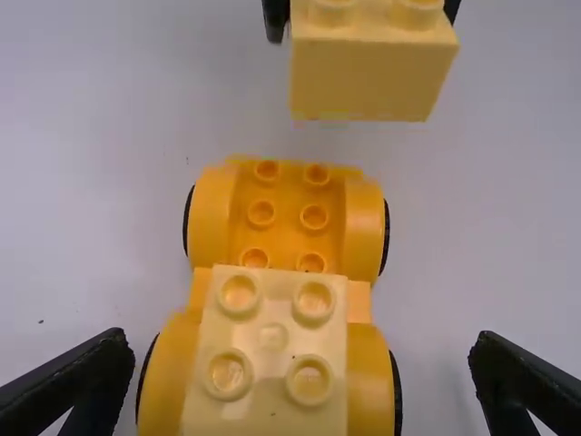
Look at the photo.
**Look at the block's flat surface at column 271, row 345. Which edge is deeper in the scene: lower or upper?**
upper

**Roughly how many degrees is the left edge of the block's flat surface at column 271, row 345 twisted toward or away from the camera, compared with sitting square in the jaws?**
3 deg toward

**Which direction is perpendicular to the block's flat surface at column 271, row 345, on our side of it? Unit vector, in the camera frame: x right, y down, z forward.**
[0.03, -0.53, -0.85]

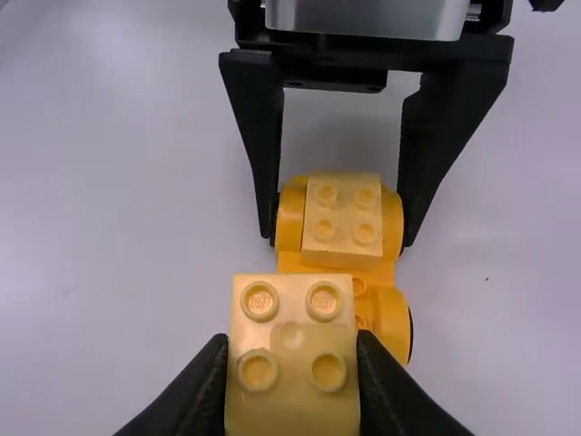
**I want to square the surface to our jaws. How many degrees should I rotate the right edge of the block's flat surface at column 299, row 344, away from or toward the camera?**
turn it 1 deg toward the camera

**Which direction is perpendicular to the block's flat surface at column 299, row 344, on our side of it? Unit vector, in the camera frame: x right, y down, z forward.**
[-0.01, -0.39, -0.92]

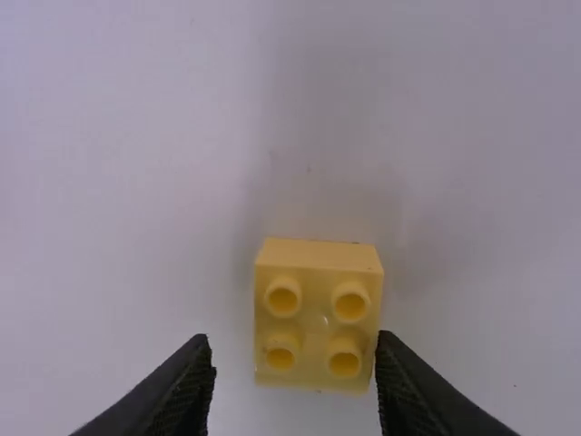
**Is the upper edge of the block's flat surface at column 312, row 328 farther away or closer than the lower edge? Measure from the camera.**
closer

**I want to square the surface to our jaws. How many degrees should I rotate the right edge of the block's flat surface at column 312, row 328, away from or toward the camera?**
turn it 2 deg away from the camera

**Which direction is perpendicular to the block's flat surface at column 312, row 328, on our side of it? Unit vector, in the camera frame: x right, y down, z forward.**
[-0.05, 0.16, -0.99]

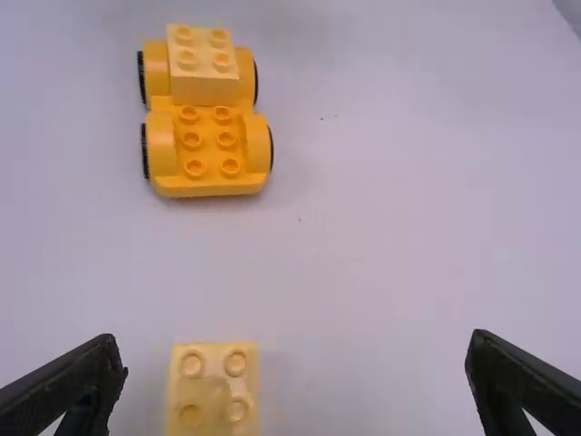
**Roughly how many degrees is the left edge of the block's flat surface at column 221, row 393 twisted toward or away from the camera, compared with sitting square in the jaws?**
19 deg toward

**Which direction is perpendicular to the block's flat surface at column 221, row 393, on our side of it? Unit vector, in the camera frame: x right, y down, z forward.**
[0.31, -0.45, -0.84]

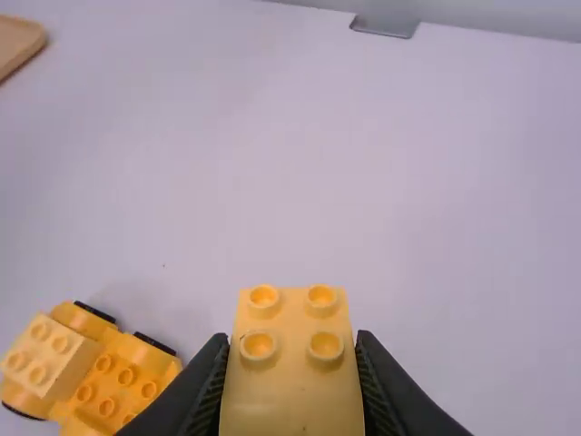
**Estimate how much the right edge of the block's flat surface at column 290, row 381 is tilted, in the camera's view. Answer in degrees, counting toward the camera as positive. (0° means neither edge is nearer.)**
-2

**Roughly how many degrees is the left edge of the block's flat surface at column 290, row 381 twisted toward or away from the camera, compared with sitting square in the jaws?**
3 deg toward

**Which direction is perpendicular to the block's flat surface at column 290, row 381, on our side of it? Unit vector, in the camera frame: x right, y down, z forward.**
[0.03, -0.74, -0.67]

